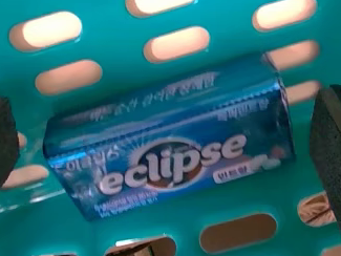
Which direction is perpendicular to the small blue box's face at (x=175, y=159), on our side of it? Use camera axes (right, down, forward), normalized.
[0.09, 0.62, -0.78]
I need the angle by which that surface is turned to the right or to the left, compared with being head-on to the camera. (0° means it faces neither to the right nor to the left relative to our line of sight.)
8° right
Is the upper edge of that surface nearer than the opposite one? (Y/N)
Y
